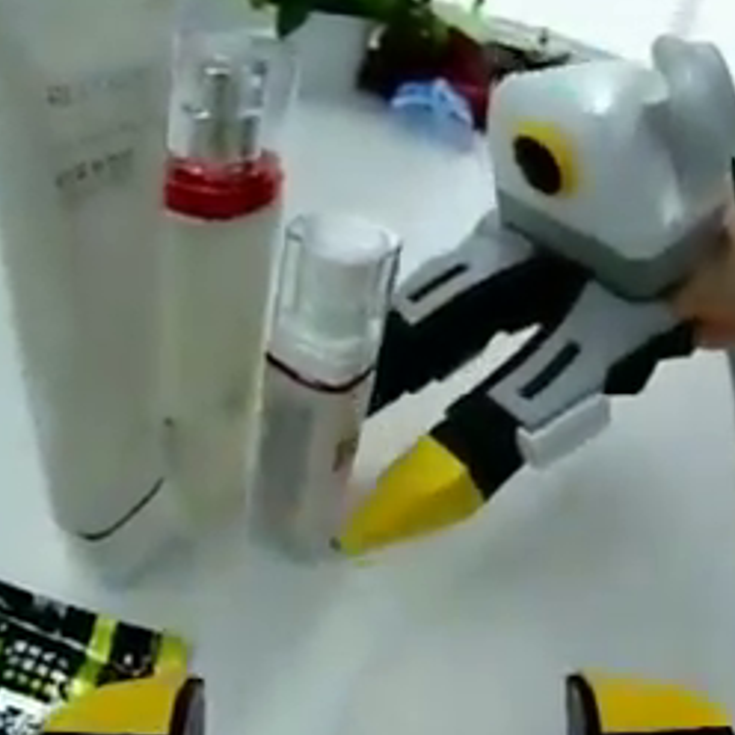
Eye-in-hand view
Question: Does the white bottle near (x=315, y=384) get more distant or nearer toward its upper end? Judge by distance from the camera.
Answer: Nearer.

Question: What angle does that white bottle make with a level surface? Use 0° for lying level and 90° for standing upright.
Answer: 85 degrees.

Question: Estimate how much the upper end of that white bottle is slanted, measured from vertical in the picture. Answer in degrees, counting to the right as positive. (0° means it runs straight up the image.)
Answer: 11

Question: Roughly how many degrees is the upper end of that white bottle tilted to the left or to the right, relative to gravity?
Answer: 0 degrees.

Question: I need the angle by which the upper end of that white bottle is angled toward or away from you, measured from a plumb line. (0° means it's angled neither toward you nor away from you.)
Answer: Away by 5 degrees.

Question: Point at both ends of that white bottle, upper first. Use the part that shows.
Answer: (x=348, y=216) and (x=285, y=553)

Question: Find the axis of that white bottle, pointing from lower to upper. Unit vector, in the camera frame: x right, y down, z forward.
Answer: [0.20, -0.84, -0.50]

